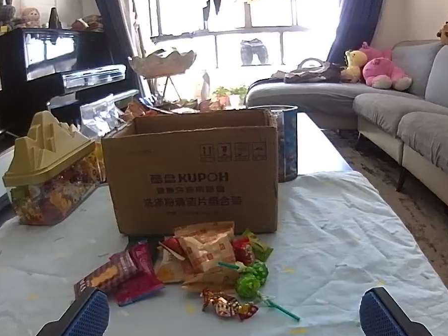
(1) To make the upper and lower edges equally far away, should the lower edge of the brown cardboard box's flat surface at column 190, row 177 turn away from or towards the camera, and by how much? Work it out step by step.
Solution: Normal (right, down, forward): [-0.07, 0.35, -0.93]
Result: Turn it towards the camera by 23 degrees
